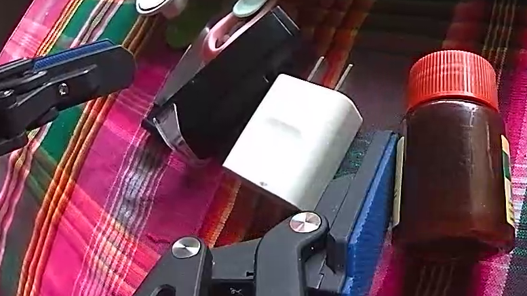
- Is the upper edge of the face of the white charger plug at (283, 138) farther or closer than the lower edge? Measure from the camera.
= farther
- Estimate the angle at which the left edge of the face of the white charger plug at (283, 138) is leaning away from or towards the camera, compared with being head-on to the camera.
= away from the camera by 30 degrees
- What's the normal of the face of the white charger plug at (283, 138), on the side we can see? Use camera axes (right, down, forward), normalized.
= [-0.49, -0.44, -0.75]
